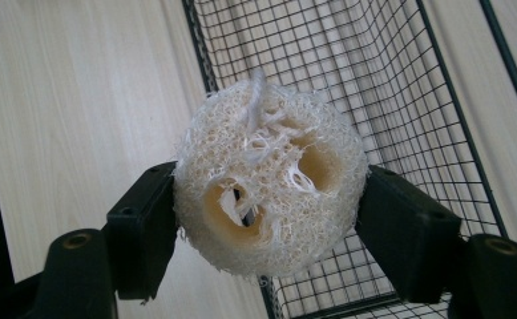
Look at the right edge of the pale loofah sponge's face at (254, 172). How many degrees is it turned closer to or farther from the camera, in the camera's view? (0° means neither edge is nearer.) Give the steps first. Normal (right, down, forward): [0.10, 0.12, -0.99]
Result: 5 deg farther from the camera.
